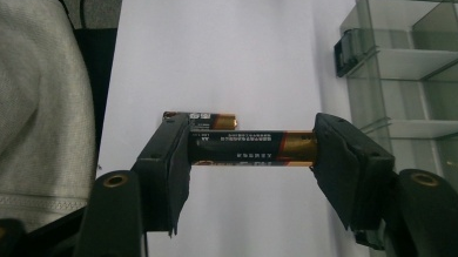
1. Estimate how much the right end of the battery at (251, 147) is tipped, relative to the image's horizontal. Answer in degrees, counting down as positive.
1
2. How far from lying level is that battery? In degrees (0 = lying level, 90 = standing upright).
3 degrees.
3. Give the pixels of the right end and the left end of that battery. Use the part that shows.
(316, 148) and (188, 146)
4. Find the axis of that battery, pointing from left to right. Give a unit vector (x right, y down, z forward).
(1.00, 0.01, 0.00)
